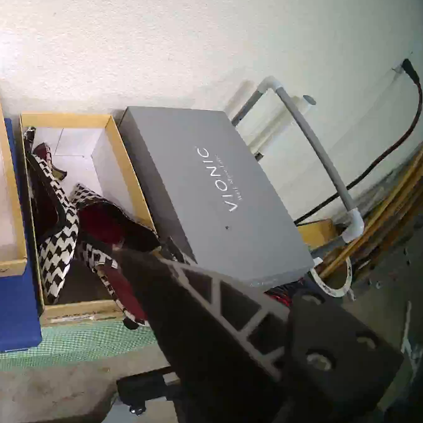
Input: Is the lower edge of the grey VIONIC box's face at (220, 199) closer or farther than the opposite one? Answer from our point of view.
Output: Closer.
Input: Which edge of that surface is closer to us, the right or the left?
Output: Left.
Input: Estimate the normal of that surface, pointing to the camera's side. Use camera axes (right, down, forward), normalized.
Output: [0.52, -0.53, -0.67]
